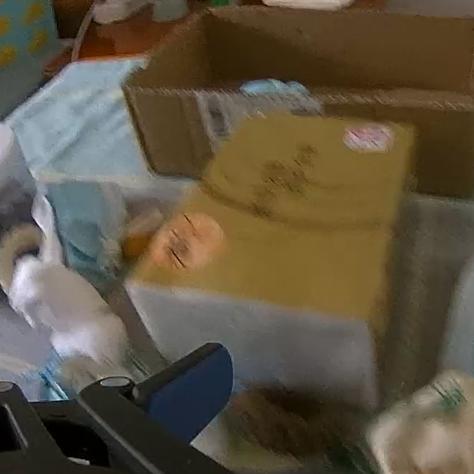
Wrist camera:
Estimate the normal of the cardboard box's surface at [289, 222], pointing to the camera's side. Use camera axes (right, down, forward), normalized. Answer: (-0.18, -0.73, -0.66)
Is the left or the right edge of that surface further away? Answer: The left edge
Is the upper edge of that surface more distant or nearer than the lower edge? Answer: More distant
